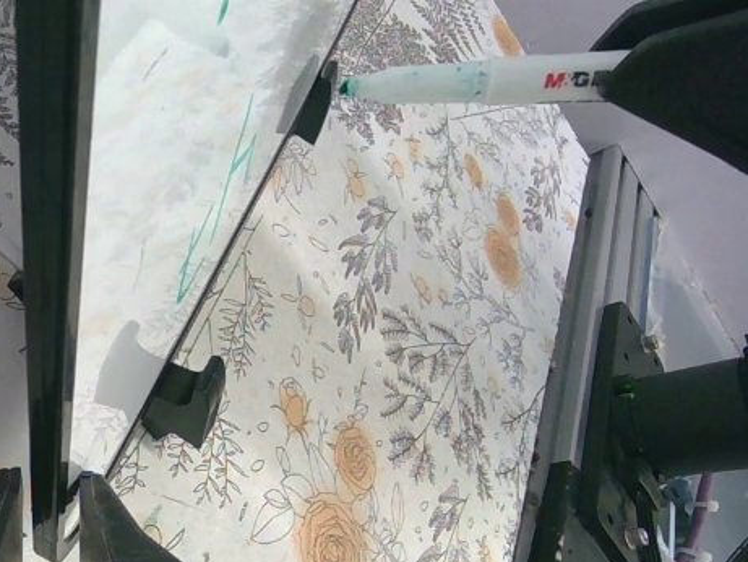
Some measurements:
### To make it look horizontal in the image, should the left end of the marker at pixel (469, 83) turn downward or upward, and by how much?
turn it up by 2 degrees

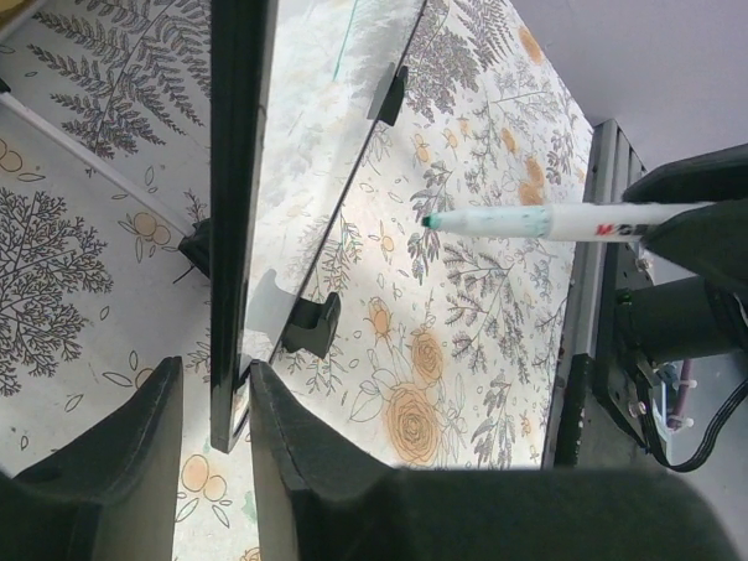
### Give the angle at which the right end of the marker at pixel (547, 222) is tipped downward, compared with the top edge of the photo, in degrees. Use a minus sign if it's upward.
0

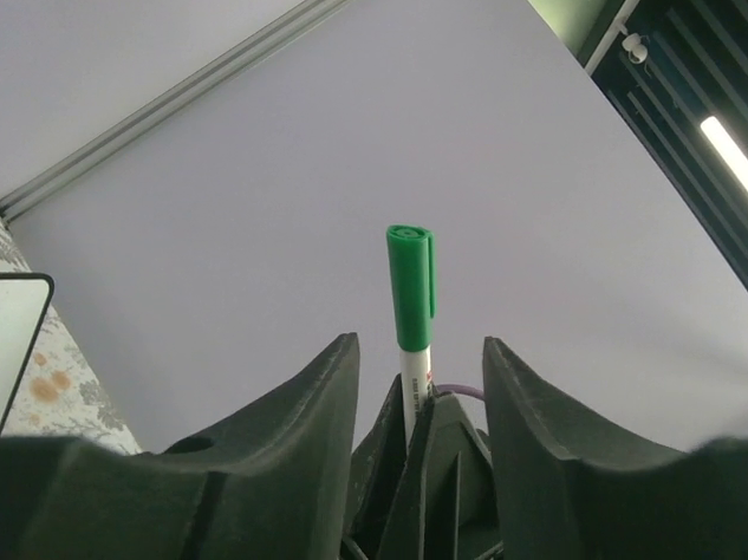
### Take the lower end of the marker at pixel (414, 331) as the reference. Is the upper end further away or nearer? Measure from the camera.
nearer

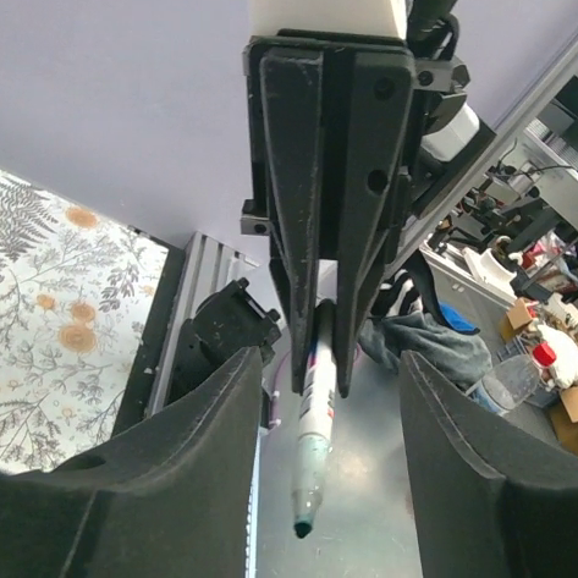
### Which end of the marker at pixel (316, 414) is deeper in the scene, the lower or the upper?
upper

